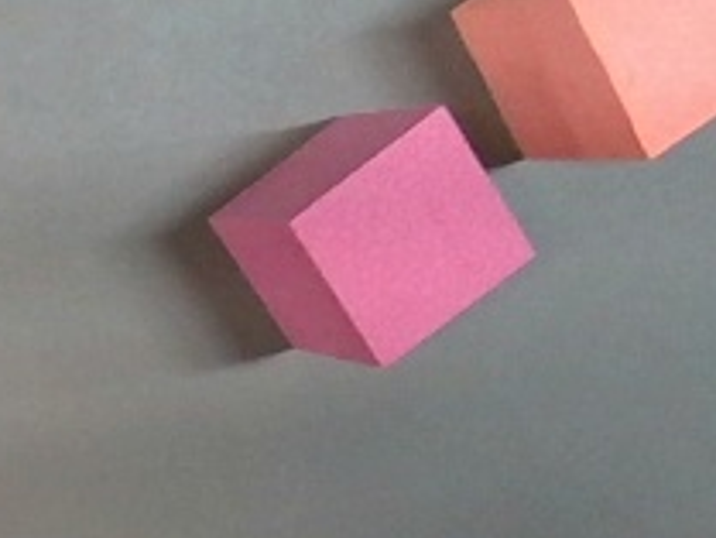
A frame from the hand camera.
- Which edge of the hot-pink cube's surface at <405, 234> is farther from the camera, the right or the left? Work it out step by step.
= Normal (right, down, forward): (0.49, 0.08, -0.87)
Result: Right
